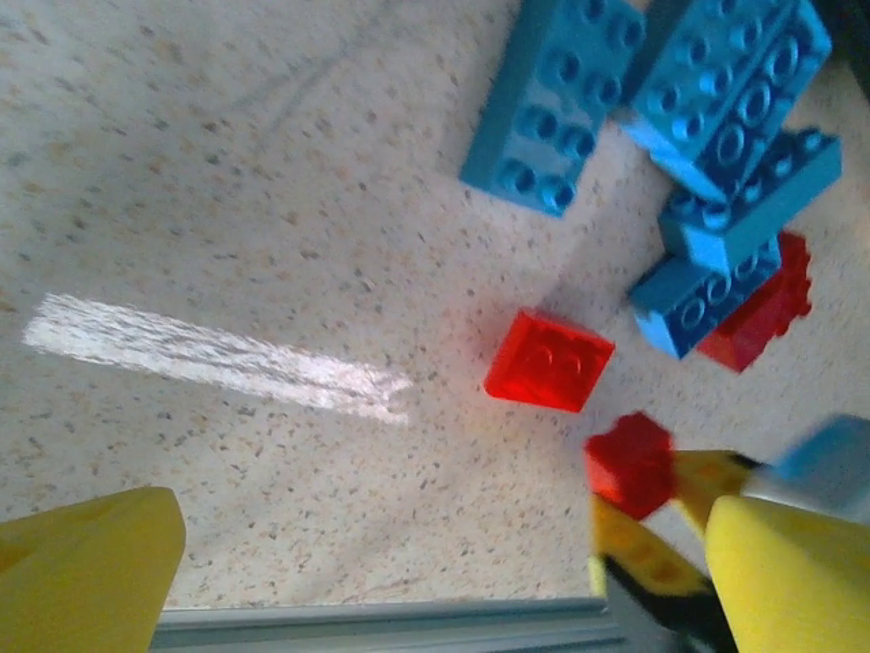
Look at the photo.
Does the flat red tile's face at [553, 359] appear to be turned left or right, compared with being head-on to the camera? right
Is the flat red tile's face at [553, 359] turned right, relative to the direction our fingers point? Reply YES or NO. YES
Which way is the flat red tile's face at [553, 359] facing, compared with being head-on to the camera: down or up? down
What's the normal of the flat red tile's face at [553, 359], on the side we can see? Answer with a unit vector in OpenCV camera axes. (0.46, 0.36, -0.81)
